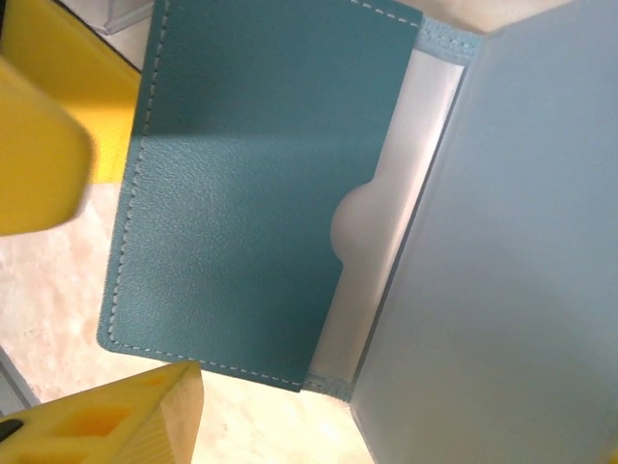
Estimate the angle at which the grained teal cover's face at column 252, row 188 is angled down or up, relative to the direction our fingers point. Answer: 12 deg up
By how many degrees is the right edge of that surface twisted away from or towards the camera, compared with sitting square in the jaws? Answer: 5 deg away from the camera
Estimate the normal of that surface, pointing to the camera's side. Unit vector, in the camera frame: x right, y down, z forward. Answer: x=0.08, y=0.22, z=-0.97
